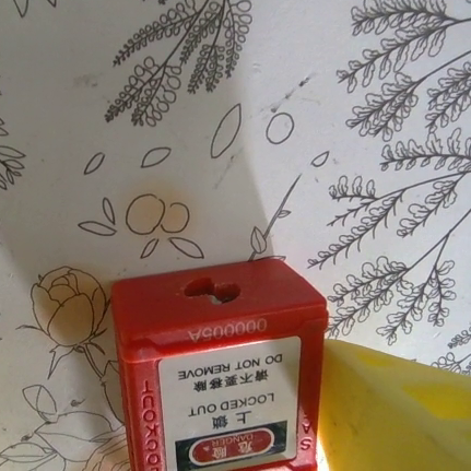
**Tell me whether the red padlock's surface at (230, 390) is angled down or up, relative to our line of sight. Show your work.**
Normal (right, down, forward): (0.35, 0.35, -0.87)
Result: Down.

